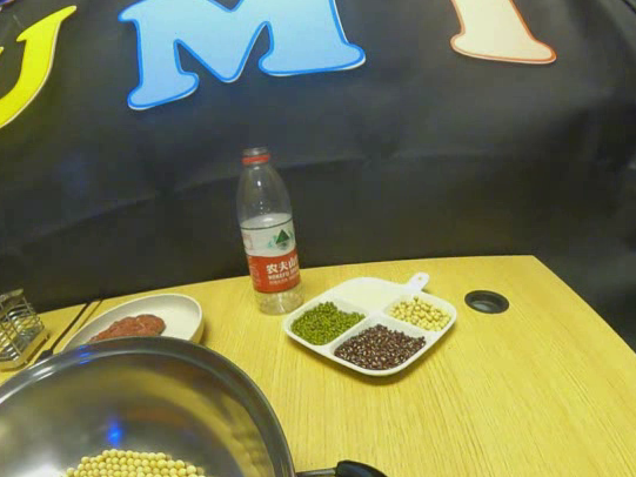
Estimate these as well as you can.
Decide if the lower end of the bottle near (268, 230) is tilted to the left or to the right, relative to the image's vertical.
Right
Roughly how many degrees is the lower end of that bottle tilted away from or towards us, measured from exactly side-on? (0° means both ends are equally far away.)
8° away
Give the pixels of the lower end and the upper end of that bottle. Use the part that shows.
(282, 313) and (255, 147)
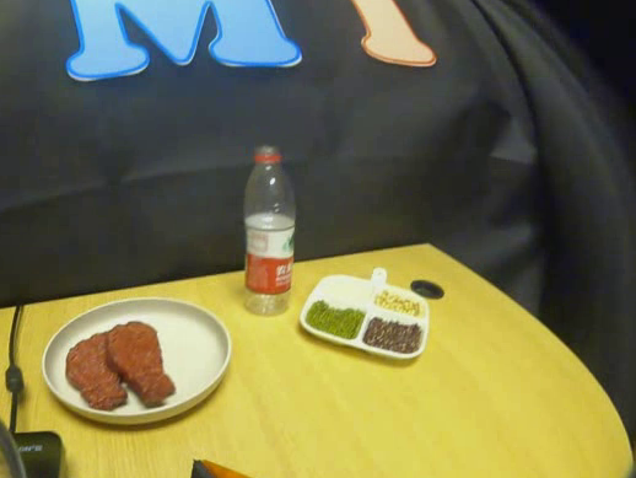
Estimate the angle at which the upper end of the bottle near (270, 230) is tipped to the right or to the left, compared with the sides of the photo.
1° right
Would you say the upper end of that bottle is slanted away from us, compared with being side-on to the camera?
Nope
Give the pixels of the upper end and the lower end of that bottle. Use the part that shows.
(268, 146) and (264, 313)
